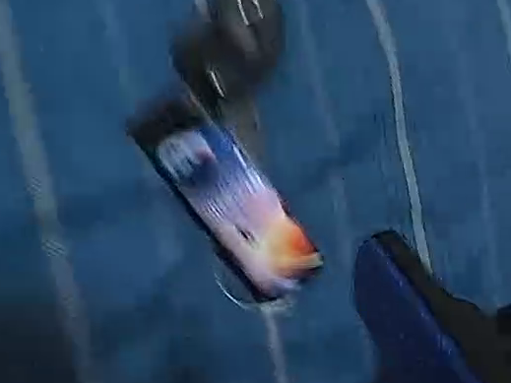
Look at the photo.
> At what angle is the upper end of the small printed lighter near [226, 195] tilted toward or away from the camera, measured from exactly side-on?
17° toward
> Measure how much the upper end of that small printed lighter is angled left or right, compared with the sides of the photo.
39° left
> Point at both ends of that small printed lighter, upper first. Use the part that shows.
[153, 103] and [299, 286]
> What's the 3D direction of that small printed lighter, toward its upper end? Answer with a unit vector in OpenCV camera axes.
(-0.59, -0.75, -0.30)
